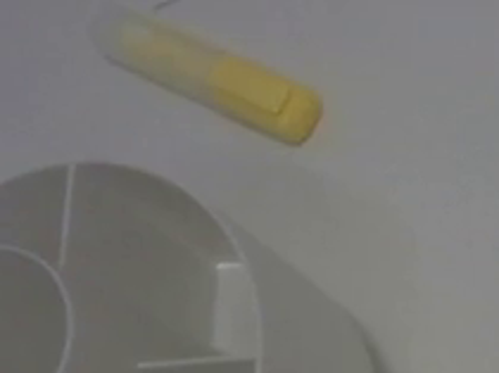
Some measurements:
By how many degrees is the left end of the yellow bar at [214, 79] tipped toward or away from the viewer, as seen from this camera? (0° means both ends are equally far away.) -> 56 degrees away from the viewer
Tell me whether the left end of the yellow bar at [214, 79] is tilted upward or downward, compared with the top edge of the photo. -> Upward
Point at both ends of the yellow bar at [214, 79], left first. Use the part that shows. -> [93, 30] and [318, 121]
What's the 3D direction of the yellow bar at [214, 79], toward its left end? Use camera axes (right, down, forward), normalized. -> [-0.57, -0.22, 0.79]
